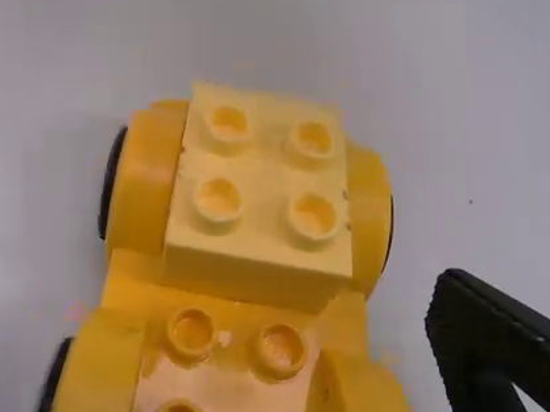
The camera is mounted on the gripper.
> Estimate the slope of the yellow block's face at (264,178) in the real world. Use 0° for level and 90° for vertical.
2°
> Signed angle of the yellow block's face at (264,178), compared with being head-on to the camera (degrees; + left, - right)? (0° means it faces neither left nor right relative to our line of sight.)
-14
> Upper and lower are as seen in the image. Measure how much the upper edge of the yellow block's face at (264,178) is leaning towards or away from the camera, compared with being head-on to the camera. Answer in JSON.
{"direction": "away", "degrees": 30}
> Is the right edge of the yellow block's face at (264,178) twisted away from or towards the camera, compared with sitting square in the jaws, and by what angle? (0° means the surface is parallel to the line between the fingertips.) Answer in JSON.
{"direction": "away", "degrees": 5}
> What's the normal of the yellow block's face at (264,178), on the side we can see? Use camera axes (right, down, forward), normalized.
(0.23, -0.45, -0.86)
